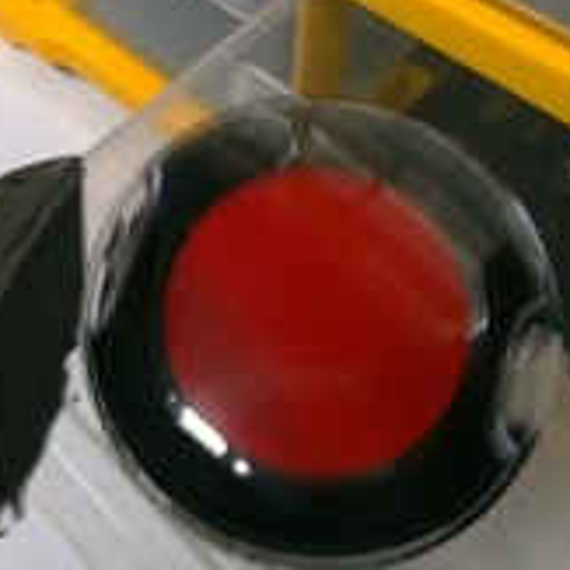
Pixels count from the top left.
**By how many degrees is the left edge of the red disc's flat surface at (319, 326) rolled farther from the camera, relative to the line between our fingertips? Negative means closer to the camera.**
5

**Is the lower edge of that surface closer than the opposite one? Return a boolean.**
true

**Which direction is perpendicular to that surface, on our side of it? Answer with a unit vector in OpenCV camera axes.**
[-0.02, -0.20, -0.98]

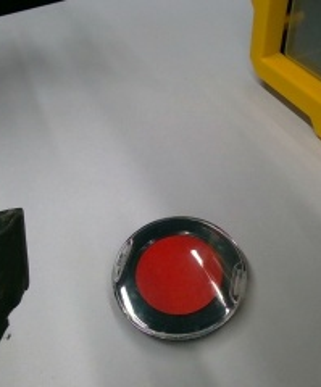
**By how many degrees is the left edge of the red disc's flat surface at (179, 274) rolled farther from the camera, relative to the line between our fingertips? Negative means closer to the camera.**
7

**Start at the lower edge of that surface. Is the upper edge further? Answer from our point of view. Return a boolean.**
true

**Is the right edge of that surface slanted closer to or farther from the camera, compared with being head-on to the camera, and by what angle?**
closer to the camera by 4°

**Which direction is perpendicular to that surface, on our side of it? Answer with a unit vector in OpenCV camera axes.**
[-0.11, -0.64, -0.76]

